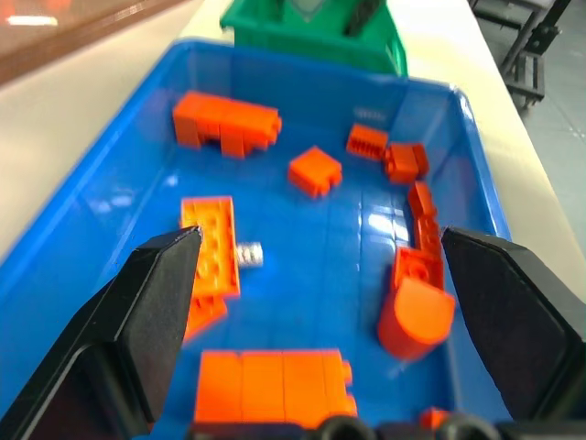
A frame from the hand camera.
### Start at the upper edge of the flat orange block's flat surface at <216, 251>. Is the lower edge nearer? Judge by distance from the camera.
yep

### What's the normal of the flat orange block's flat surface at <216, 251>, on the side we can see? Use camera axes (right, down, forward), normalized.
[0.23, -0.54, -0.81]

